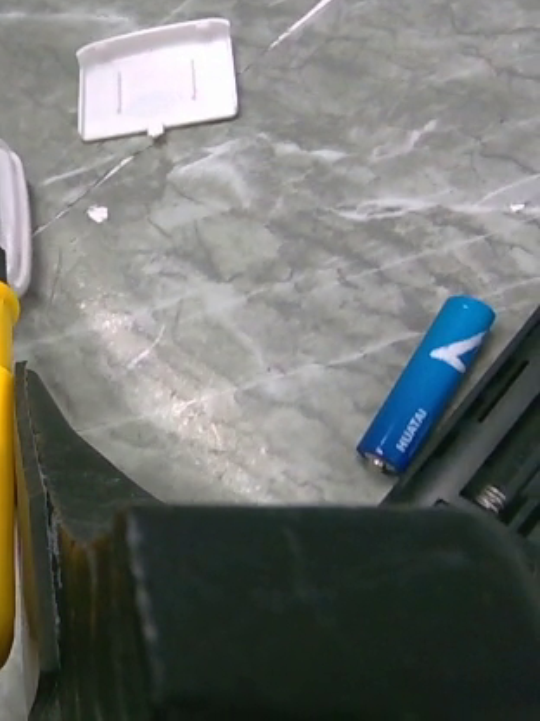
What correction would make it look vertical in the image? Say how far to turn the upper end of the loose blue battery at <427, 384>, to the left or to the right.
Turn it left by 31 degrees.
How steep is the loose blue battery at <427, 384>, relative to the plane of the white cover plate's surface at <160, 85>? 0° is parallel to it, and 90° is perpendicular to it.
0 degrees.
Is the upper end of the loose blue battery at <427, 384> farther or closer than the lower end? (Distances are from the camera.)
Farther.
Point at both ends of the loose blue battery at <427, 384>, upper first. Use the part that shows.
<477, 299> and <378, 466>
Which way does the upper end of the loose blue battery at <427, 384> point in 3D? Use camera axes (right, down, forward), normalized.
(0.50, -0.81, 0.30)
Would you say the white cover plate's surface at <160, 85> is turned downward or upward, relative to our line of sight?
Up.
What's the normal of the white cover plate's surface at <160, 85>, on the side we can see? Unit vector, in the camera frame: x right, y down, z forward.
(-0.01, -0.35, -0.93)
